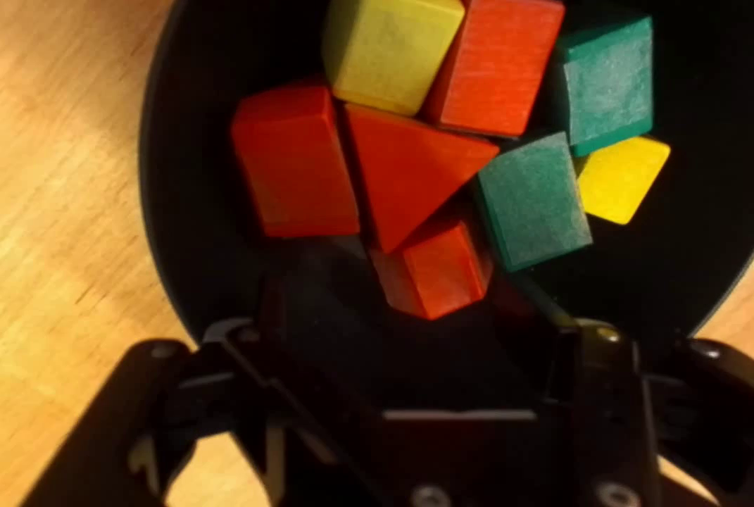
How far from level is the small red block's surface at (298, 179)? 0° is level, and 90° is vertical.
18°

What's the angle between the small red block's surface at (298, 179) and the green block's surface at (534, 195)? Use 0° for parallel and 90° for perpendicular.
7°

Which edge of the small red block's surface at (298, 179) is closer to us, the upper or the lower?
Upper

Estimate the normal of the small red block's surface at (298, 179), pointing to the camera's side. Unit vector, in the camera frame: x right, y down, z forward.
(-0.05, 0.54, -0.84)

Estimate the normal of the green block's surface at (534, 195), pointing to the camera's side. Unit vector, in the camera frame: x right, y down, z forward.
(0.02, 0.45, -0.89)

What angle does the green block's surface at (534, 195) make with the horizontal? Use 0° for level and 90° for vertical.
12°

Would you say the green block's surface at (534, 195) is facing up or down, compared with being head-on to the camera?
Down

